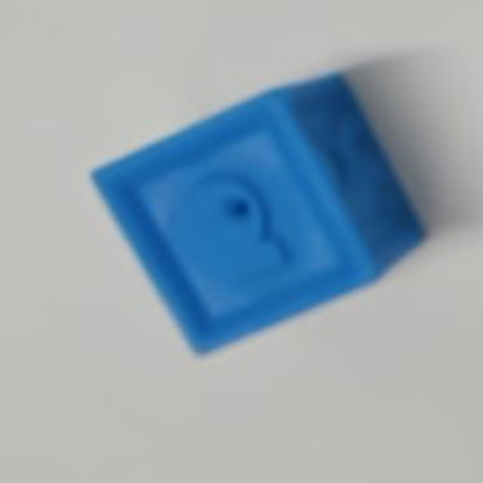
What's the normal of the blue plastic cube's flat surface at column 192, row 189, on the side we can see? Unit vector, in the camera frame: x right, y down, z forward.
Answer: [-0.39, 0.22, -0.90]
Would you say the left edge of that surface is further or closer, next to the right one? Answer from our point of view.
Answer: Further.
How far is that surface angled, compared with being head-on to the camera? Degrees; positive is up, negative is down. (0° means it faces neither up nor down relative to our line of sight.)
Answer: -12
